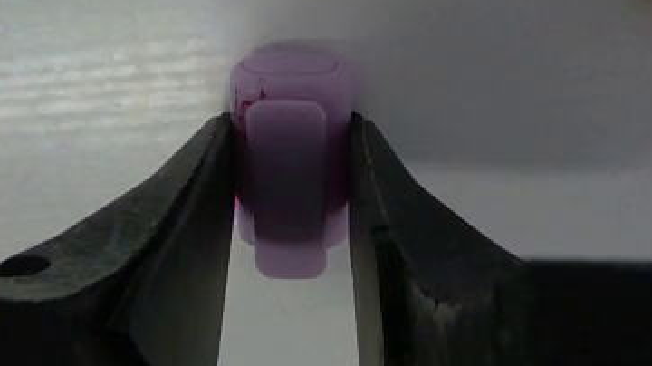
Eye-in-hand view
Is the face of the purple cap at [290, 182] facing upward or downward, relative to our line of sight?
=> Down
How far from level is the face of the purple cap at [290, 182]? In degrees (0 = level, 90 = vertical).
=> 5°
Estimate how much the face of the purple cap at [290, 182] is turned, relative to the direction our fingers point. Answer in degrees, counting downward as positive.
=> -26
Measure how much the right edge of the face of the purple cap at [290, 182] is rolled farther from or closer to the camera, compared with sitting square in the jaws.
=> Farther by 2°
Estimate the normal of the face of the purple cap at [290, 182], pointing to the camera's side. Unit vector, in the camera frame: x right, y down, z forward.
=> x=0.03, y=0.57, z=-0.82
